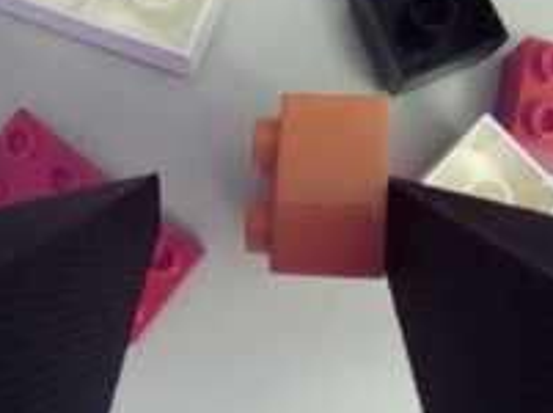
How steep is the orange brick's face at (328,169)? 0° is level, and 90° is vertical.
3°
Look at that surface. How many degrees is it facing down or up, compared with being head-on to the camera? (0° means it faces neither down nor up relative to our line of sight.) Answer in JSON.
{"direction": "up", "degrees": 5}
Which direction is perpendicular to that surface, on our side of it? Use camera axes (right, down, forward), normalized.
x=0.05, y=-0.03, z=-1.00
